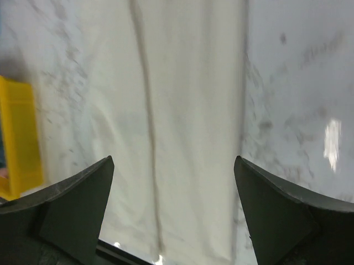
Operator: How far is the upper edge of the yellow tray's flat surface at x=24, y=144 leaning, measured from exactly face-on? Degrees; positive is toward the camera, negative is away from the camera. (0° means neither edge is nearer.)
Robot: 4
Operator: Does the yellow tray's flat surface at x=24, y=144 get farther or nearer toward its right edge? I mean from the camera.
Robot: Farther
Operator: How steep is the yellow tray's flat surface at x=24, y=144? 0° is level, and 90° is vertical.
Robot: 78 degrees
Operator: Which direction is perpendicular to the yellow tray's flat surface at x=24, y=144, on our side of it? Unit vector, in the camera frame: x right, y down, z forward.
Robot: x=0.95, y=0.03, z=-0.31
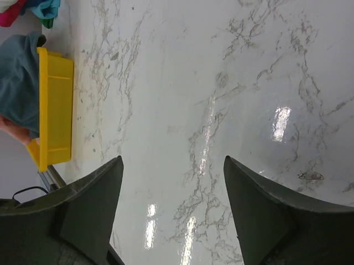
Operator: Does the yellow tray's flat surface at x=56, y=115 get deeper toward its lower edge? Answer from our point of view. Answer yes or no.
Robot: Yes
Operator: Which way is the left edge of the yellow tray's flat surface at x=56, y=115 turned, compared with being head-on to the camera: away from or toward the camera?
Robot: Toward the camera
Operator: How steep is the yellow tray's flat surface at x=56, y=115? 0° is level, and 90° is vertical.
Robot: 77 degrees
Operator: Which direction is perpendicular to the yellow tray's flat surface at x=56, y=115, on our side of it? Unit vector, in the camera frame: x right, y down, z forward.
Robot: x=0.81, y=0.24, z=-0.54
